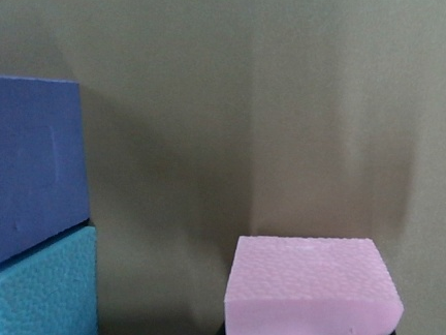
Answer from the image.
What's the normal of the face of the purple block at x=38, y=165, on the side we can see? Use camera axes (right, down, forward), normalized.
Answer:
x=0.97, y=0.05, z=-0.24
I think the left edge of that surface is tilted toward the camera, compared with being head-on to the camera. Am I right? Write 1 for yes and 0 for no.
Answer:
1
